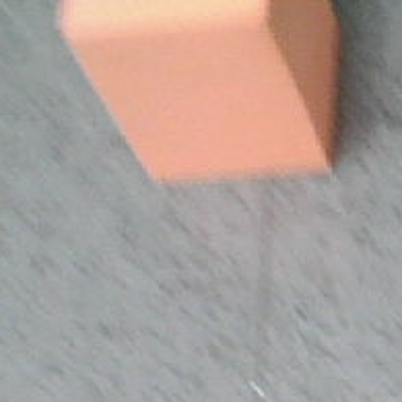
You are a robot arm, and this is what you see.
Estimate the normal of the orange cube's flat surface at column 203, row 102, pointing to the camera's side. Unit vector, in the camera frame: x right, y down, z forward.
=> [-0.12, 0.79, -0.60]
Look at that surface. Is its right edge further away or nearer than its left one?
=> nearer
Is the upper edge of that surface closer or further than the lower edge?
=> closer
